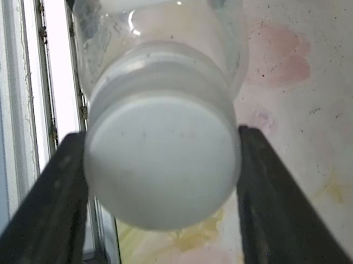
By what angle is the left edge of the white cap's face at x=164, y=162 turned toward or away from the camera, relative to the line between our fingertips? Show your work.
Normal (right, down, forward): (0.04, 0.65, -0.76)
Line between the fingertips: (1.00, 0.00, 0.04)
Result: 0°
